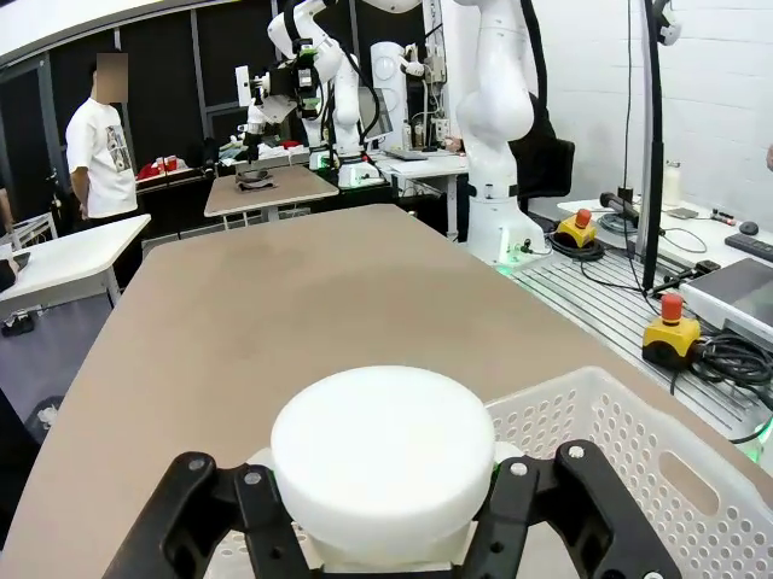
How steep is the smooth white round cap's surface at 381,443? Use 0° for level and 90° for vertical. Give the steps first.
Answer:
Normal (right, down, forward): (-0.08, -0.88, -0.47)
Up: (-0.08, -0.92, -0.40)
Result: 5 degrees
